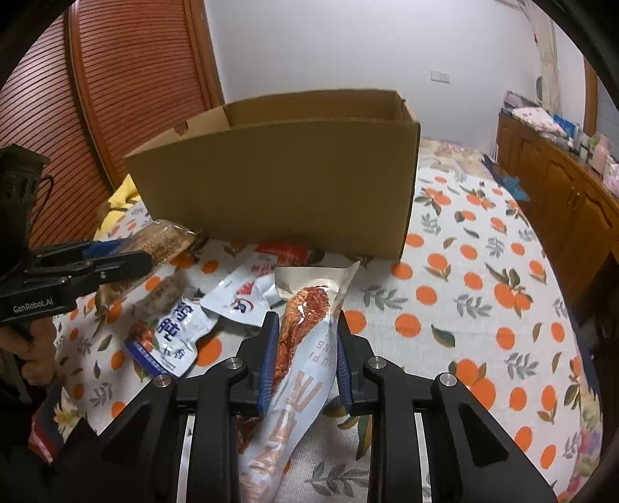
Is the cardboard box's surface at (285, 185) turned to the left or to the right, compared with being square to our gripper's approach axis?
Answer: left
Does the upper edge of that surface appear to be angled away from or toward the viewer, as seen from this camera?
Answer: toward
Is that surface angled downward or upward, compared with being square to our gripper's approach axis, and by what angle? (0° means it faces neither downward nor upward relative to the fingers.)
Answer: down by 34 degrees
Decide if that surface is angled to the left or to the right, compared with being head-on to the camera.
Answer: left
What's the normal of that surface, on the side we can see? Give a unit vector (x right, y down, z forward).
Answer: x=-0.26, y=0.71, z=-0.65
